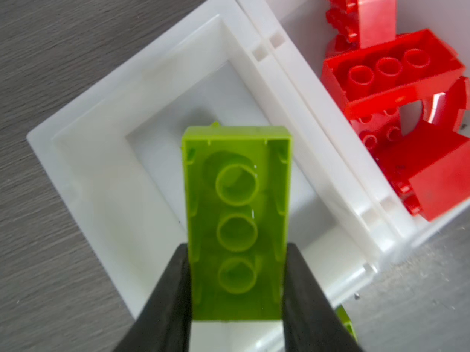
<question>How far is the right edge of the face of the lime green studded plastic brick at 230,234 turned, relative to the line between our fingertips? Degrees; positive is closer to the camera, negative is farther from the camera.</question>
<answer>0</answer>
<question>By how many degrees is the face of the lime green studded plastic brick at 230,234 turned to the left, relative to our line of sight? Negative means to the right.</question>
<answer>0</answer>
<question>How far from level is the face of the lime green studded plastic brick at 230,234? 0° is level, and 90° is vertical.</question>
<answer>10 degrees</answer>
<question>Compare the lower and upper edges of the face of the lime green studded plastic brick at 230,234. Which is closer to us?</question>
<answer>upper</answer>
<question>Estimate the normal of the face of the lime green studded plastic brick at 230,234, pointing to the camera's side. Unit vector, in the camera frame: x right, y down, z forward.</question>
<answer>x=0.01, y=0.33, z=-0.94</answer>
